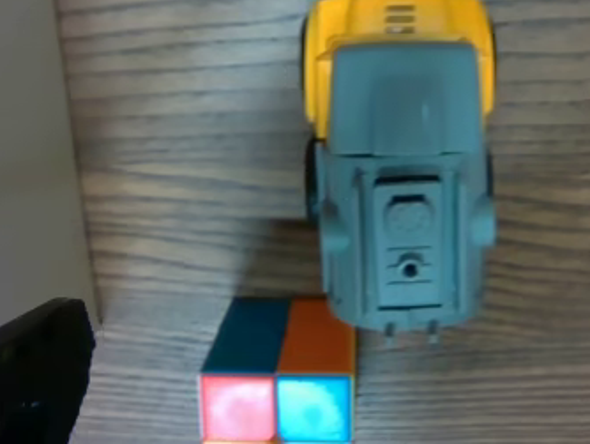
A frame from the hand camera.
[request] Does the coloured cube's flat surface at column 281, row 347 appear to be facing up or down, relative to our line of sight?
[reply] Up.
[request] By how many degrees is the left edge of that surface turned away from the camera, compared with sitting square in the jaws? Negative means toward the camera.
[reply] 0
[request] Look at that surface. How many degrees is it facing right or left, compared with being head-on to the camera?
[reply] Left by 5 deg.
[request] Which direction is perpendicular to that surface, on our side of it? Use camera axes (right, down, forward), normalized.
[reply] [-0.03, -0.93, -0.36]
